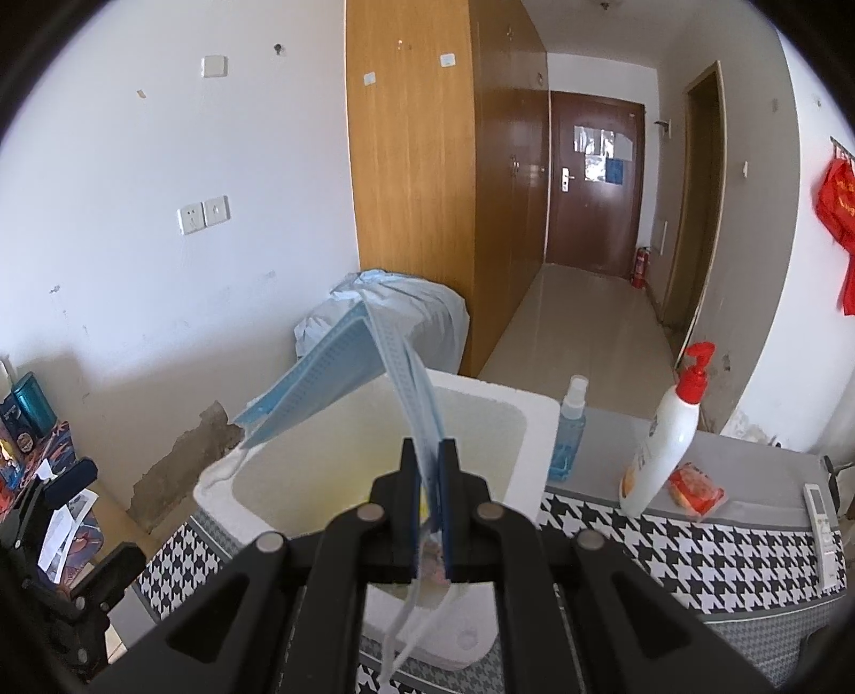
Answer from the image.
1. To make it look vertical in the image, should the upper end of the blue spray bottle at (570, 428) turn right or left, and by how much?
Turn it 10 degrees left.
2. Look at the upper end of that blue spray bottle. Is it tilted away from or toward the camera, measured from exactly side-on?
Toward the camera.
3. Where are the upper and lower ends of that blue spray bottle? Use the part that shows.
(578, 374) and (558, 482)
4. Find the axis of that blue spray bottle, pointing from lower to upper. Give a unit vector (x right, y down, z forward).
(-0.11, -0.91, -0.40)
